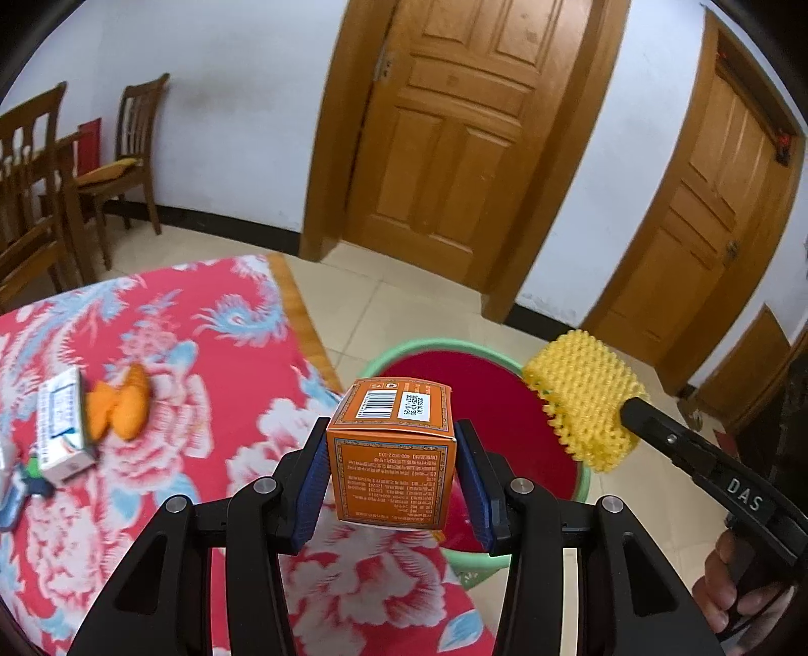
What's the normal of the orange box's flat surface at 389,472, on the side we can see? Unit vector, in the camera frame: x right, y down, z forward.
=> (-0.09, 0.18, -0.98)
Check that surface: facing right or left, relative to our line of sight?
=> Left
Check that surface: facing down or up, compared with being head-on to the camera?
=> Down
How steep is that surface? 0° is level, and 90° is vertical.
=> 62 degrees
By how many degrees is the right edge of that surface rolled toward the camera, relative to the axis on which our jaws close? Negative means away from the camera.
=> 7
